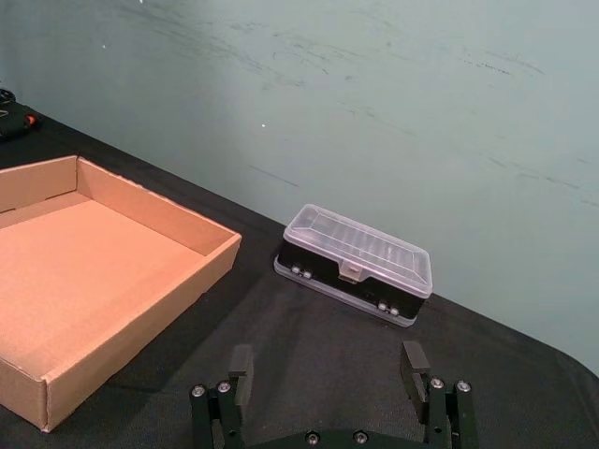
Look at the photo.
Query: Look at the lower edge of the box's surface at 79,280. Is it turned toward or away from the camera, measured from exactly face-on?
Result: toward
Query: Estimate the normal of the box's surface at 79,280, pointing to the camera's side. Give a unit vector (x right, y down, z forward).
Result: [0.31, -0.85, -0.43]
